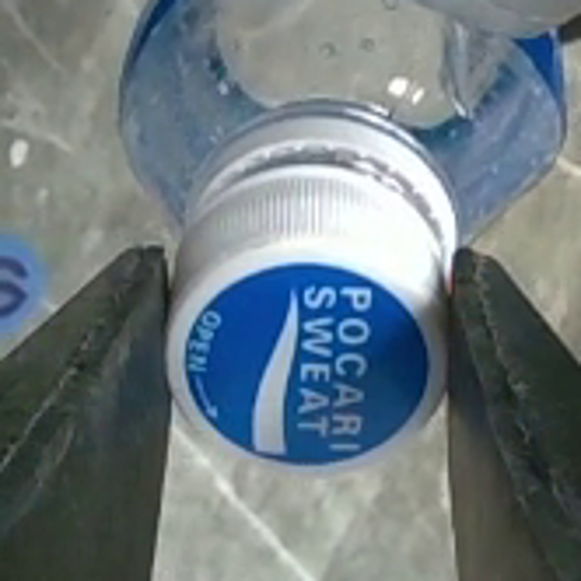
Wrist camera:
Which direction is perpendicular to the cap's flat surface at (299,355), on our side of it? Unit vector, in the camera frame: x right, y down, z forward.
(-0.02, 0.45, -0.89)
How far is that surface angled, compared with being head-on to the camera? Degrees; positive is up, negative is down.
-30
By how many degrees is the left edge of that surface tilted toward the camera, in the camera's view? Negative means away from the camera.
-1
